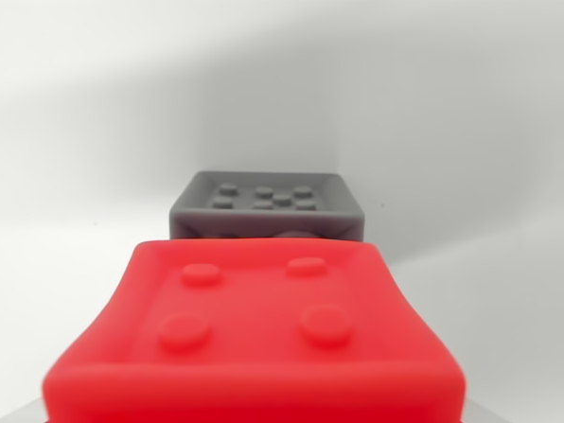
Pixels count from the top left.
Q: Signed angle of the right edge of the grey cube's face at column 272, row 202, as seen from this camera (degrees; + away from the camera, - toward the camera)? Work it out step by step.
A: Normal (right, down, forward): [0.01, -0.96, -0.29]
Result: 0
